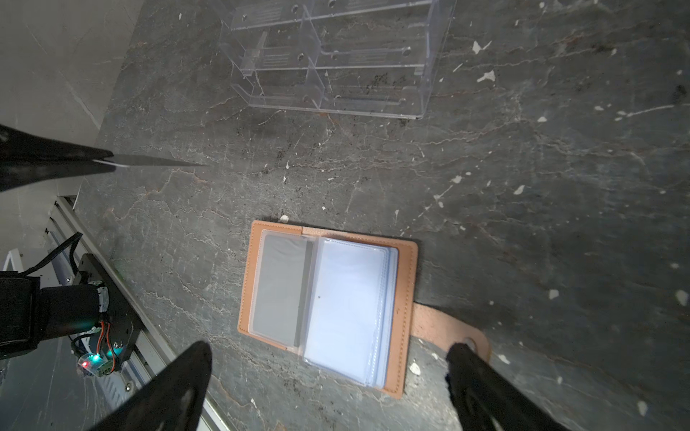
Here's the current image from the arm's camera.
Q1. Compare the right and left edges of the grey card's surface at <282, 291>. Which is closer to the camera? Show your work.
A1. Normal (right, down, forward): [-0.37, -0.12, -0.92]
Result: right

